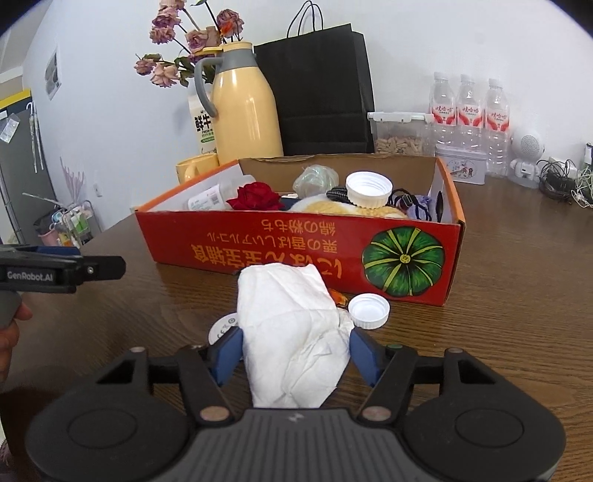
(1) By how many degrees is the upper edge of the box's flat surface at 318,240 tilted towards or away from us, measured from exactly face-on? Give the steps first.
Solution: Normal (right, down, forward): x=-0.38, y=0.50, z=-0.78
Result: 32 degrees towards.
